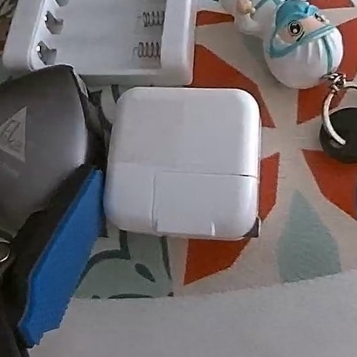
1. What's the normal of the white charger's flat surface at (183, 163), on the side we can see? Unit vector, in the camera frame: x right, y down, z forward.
[-0.17, -0.15, -0.98]
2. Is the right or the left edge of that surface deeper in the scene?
left
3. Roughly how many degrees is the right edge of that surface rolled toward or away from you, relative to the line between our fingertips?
toward by 3 degrees
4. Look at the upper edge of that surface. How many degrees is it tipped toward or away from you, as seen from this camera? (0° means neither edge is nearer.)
away by 11 degrees
